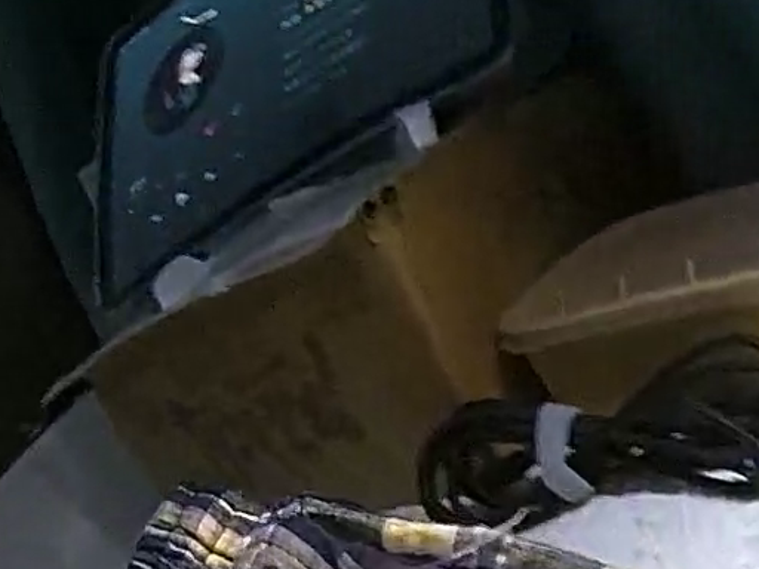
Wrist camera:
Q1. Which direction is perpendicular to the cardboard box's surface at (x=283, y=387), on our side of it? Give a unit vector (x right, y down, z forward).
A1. x=-0.56, y=0.49, z=-0.67

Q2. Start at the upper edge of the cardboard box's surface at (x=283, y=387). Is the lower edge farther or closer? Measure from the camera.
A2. farther

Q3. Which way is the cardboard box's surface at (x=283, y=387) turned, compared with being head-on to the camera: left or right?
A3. left

